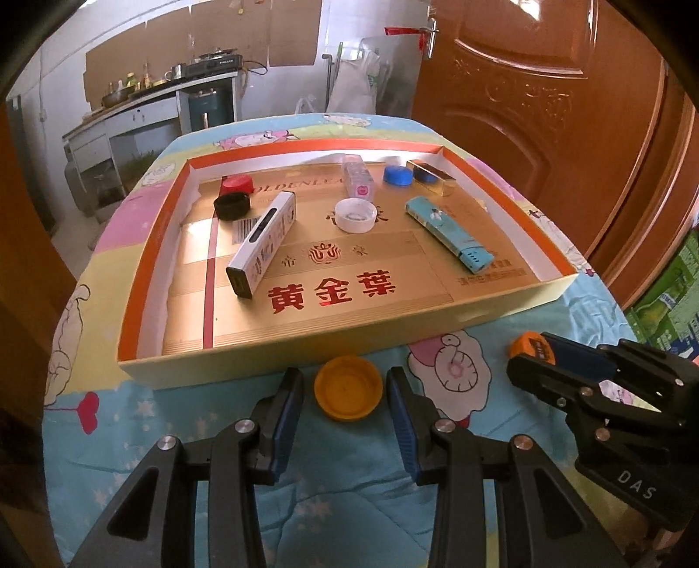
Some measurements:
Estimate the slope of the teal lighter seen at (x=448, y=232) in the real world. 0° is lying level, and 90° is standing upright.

3 degrees

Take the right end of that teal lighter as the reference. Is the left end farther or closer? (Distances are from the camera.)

farther

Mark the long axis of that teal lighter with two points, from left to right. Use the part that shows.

(x=409, y=199) and (x=486, y=268)

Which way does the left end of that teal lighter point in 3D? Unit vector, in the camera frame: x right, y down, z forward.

[-0.55, -0.69, 0.47]

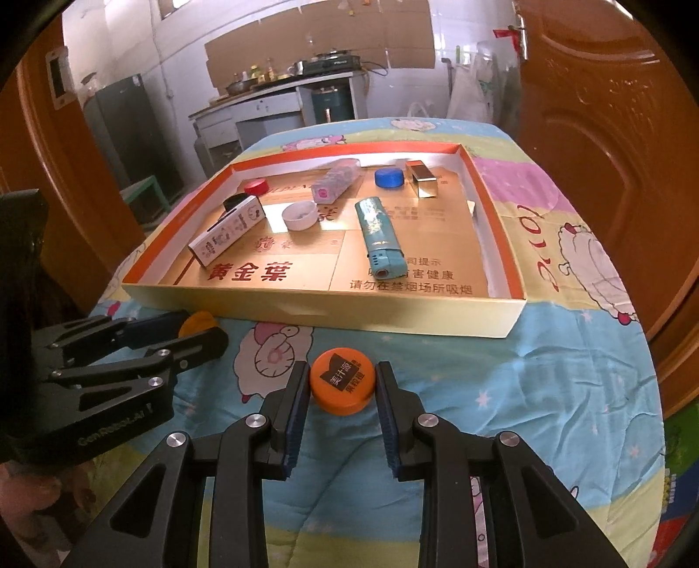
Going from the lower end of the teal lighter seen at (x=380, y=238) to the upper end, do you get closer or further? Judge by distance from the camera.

further

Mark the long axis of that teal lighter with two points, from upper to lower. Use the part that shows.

(x=369, y=197) and (x=390, y=279)

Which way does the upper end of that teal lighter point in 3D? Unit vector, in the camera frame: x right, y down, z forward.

[-0.08, -0.77, 0.64]

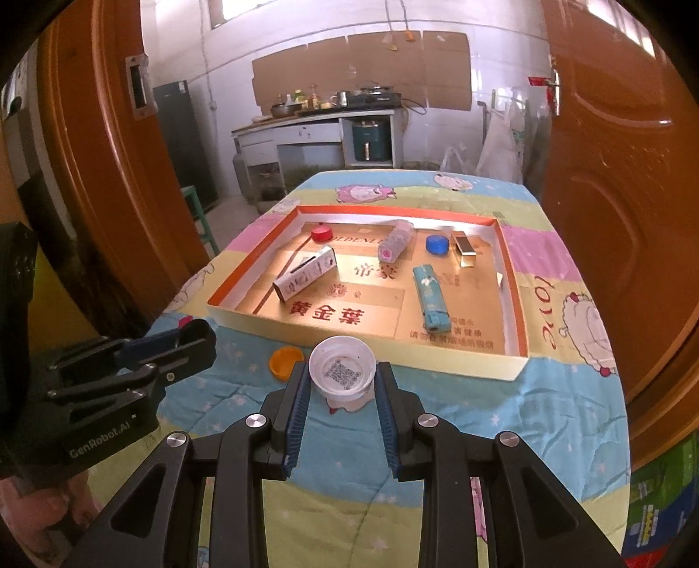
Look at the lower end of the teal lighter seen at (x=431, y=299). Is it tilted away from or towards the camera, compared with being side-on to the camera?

towards the camera

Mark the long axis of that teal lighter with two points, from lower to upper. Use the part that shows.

(x=440, y=334) and (x=420, y=265)

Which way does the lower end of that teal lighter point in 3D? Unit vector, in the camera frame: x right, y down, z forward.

[0.00, 0.68, -0.73]

